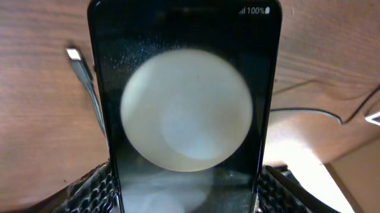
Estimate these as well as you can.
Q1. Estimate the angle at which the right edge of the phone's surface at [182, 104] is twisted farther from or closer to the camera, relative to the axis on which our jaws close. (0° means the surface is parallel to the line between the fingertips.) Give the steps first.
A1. Normal (right, down, forward): [0.07, 0.31, -0.95]
Line between the fingertips: [1.00, 0.01, 0.00]
Result: farther from the camera by 4 degrees

